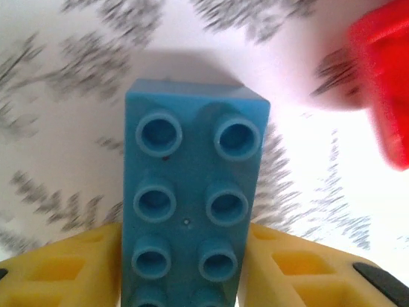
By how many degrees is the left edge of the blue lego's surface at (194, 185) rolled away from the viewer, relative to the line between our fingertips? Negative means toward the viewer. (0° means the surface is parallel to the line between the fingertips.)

0

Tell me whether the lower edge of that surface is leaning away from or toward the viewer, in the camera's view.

away

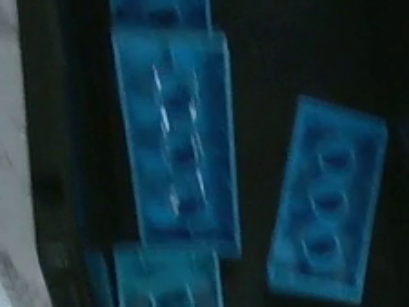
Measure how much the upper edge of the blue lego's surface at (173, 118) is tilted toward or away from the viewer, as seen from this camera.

6 degrees away

